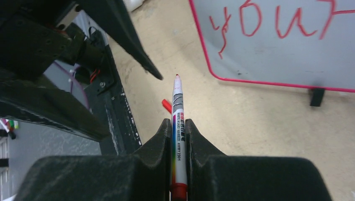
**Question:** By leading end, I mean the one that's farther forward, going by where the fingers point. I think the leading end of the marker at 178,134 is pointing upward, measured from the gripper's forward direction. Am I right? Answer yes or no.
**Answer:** No

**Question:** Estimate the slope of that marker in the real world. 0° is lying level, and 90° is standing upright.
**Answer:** 38°

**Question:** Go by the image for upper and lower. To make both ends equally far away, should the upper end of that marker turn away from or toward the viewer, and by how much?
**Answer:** Turn it 54° toward the viewer

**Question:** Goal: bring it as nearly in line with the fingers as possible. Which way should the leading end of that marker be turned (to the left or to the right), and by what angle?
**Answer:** Turn it 1° right

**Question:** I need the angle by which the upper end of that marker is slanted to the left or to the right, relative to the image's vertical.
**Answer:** 1° left

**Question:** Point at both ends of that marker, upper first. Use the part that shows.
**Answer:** 177,74 and 178,200

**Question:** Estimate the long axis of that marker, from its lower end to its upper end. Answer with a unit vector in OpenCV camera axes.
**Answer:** [0.00, -0.53, 0.85]

